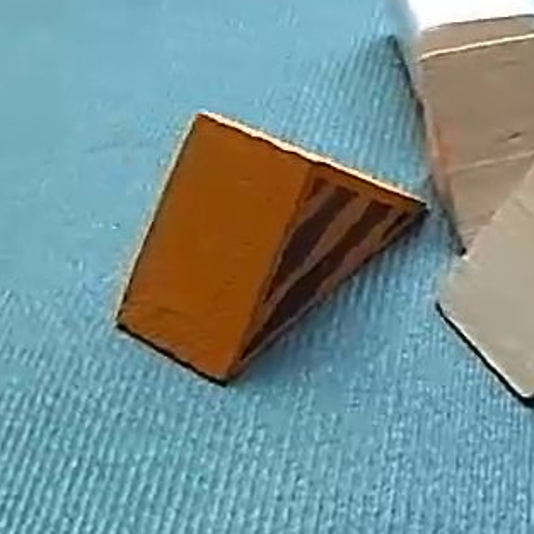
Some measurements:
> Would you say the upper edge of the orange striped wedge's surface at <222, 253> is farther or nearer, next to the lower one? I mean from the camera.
farther
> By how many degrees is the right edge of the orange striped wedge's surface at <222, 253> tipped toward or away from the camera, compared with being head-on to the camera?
36° toward
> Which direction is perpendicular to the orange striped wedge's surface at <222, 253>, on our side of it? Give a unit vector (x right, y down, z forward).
x=-0.55, y=-0.13, z=-0.82
